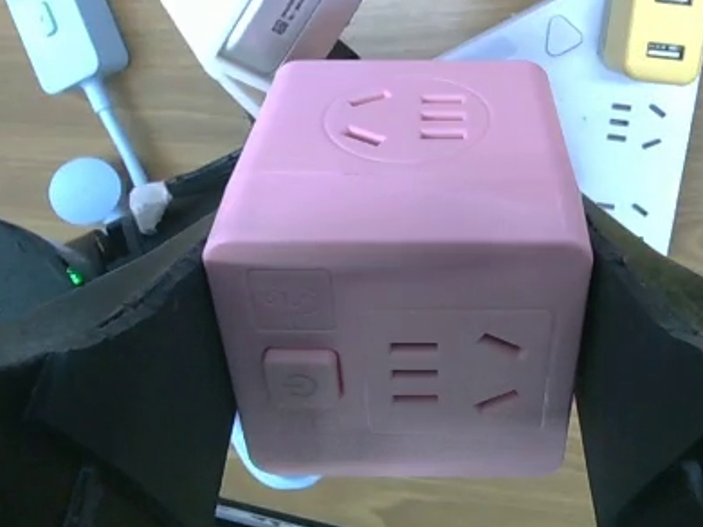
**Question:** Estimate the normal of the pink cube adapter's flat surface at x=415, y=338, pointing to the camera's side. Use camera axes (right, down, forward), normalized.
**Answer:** [-0.12, 0.61, -0.78]

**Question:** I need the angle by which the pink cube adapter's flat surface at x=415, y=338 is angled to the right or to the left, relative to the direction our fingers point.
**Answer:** left by 1 deg

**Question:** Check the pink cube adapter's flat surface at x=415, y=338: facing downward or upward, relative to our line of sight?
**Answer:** down

